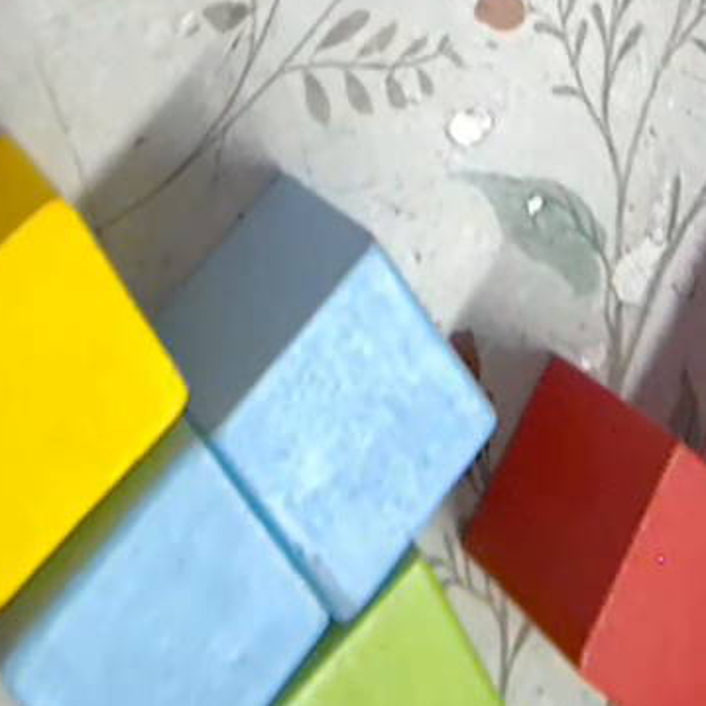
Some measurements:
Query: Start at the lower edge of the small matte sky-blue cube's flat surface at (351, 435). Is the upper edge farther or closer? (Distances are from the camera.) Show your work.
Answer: Normal (right, down, forward): [0.45, 0.31, -0.84]
Result: closer
